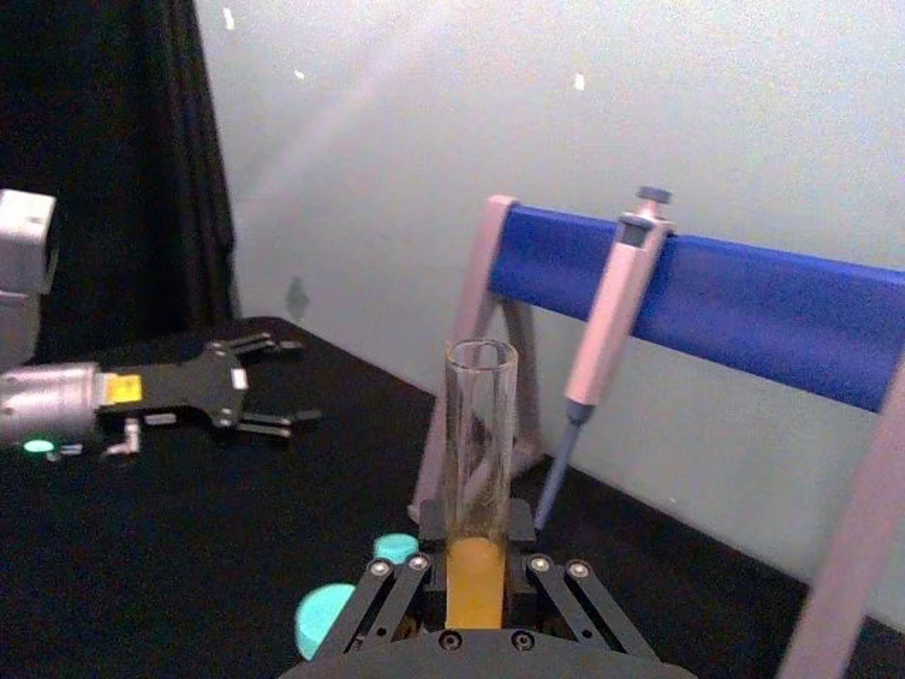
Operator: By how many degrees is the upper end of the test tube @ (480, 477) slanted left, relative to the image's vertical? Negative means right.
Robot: -2
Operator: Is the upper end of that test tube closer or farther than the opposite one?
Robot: Closer
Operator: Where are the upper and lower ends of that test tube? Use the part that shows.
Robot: (485, 340) and (475, 629)
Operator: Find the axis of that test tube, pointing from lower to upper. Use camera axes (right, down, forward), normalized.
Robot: (0.01, -0.93, -0.37)
